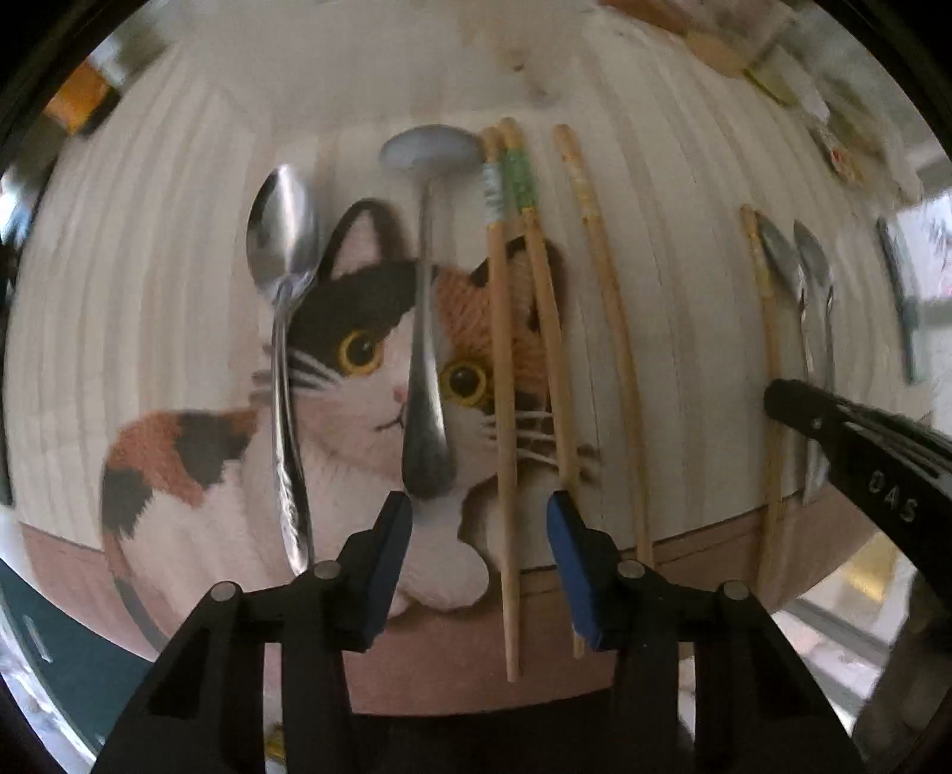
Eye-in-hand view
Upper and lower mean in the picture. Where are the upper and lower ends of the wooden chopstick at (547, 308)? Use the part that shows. (507, 117) and (571, 504)
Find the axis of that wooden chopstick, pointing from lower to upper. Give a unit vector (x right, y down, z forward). (-0.13, -0.99, 0.01)
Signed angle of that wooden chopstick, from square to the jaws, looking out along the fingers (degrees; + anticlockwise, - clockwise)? 8
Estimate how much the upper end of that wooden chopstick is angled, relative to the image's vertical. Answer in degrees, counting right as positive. -9
